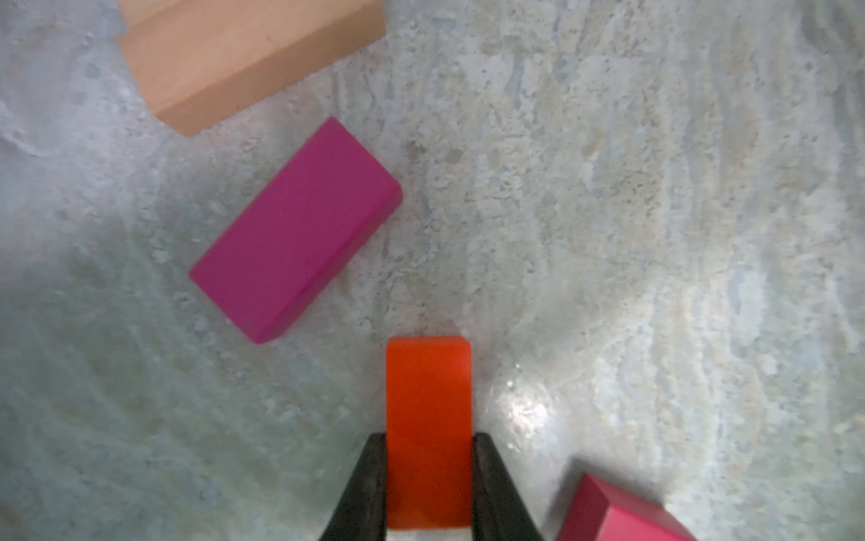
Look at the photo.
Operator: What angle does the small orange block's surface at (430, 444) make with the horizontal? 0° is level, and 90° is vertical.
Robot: 2°.
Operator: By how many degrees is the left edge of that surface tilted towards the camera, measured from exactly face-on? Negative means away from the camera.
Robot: 1
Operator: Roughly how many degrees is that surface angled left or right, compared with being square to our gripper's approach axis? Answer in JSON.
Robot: {"direction": "right", "degrees": 1}
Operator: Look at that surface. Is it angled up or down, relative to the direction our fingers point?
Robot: Up.
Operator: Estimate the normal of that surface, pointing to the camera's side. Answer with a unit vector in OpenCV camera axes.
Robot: x=0.02, y=-0.06, z=-1.00
